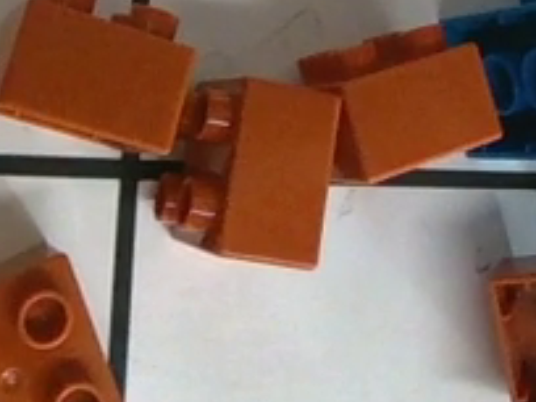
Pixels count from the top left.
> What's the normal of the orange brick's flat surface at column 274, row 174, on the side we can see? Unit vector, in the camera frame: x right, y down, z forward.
[0.32, 0.06, -0.95]
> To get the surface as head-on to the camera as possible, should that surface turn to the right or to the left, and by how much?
turn it 19° left
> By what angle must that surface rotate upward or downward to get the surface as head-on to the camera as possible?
turn it 2° up
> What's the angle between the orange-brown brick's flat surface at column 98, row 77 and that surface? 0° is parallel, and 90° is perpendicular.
3°
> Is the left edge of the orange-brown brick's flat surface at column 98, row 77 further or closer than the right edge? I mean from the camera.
closer
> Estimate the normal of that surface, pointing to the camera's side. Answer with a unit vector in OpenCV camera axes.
[0.36, 0.03, -0.93]
